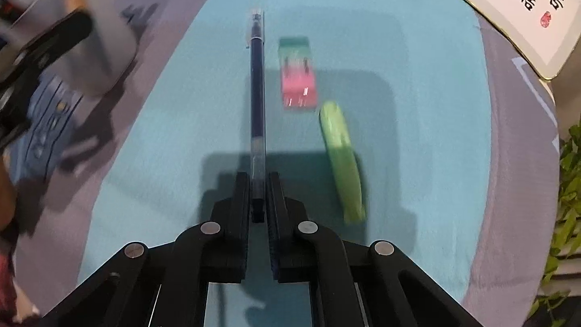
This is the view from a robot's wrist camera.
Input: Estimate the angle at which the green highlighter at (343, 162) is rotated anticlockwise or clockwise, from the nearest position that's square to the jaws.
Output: 12 degrees anticlockwise
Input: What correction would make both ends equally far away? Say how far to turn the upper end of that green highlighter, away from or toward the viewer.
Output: Turn it 5 degrees toward the viewer
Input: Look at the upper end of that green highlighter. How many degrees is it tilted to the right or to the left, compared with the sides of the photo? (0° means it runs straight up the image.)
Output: 13 degrees left
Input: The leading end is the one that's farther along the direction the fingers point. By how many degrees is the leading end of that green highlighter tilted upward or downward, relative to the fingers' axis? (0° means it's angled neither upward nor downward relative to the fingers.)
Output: 55 degrees up
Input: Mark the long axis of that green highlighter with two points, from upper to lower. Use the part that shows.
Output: (326, 101) and (355, 223)
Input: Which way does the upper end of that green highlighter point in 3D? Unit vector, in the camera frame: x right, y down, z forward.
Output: x=-0.20, y=-0.97, z=0.13
